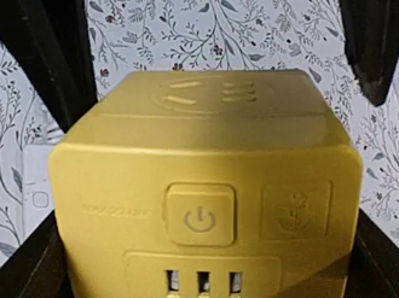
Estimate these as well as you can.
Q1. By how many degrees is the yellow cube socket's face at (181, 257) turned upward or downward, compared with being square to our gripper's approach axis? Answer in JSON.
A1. {"direction": "up", "degrees": 23}

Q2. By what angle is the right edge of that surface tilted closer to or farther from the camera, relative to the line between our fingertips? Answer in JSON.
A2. {"direction": "closer", "degrees": 5}

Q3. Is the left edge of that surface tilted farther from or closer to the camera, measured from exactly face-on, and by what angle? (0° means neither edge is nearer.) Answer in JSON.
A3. {"direction": "farther", "degrees": 9}

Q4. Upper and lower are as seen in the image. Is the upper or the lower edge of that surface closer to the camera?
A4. The upper edge.

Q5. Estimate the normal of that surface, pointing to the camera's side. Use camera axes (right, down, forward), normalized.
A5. (-0.08, 0.36, -0.93)

